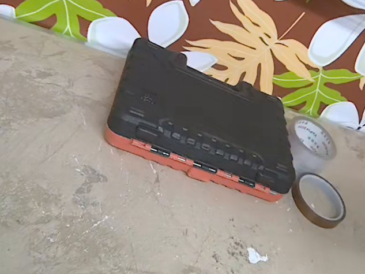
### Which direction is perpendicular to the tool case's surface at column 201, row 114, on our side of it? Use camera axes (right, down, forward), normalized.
[0.37, -0.68, -0.63]

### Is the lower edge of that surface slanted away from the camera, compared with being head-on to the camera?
No

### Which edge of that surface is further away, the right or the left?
Right

